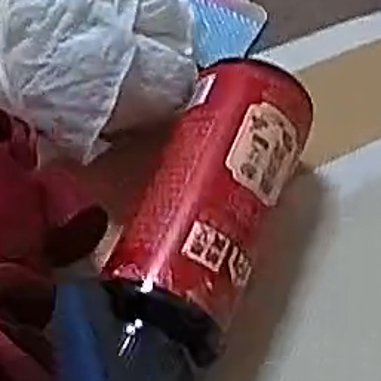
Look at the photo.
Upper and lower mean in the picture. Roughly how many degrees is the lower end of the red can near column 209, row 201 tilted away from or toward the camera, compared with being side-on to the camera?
33° toward
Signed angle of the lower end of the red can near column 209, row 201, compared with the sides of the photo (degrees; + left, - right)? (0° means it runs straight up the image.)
25
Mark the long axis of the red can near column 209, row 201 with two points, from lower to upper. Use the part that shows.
column 142, row 337 and column 272, row 63
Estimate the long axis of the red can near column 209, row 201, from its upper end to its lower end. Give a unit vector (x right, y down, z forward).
(-0.38, 0.76, -0.53)
